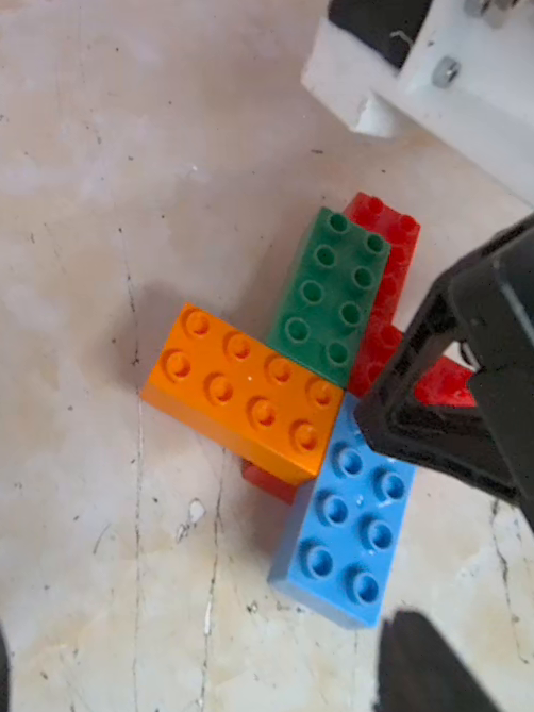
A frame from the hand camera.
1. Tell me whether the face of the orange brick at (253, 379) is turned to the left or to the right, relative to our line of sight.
right
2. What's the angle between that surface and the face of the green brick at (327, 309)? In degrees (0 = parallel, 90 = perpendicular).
4 degrees
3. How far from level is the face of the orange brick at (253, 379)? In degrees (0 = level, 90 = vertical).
3 degrees
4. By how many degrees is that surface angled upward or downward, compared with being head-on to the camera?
up by 18 degrees
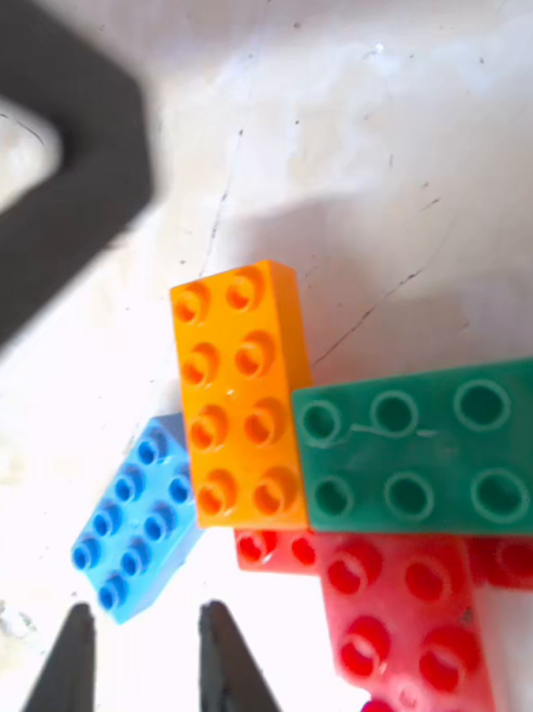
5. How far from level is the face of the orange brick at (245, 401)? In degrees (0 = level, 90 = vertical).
0 degrees
